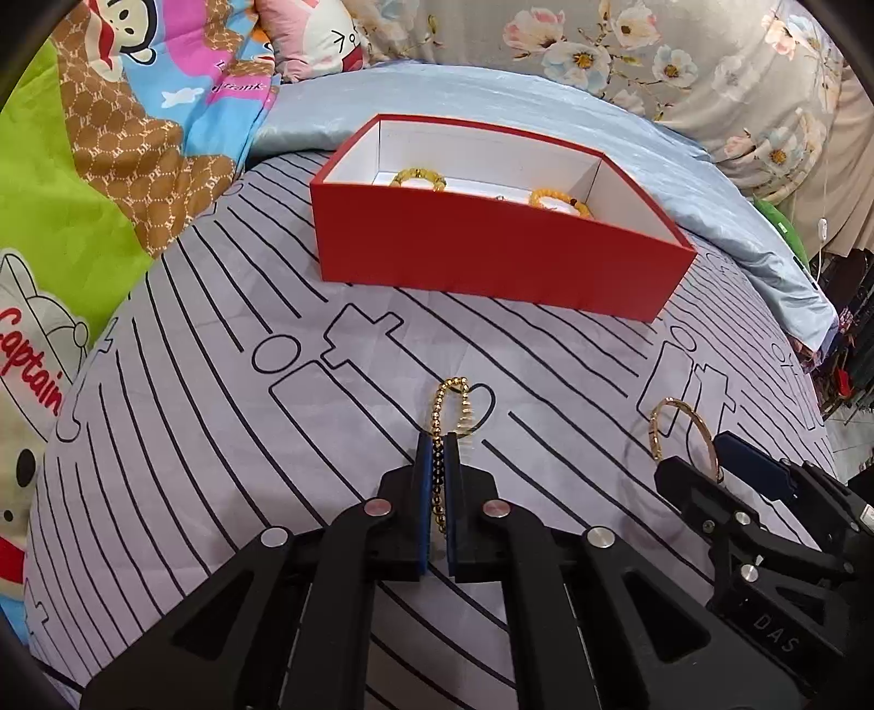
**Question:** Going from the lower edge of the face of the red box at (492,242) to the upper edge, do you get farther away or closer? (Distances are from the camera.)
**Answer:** closer

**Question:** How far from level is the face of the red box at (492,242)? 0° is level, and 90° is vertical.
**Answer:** 89°

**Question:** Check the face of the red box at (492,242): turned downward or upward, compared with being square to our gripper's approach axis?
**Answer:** downward

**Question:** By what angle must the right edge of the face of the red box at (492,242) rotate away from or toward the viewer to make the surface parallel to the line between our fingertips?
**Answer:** turn it 3° away from the viewer

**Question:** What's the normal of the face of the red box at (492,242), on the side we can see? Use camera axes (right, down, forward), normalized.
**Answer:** (-0.05, 0.81, -0.58)

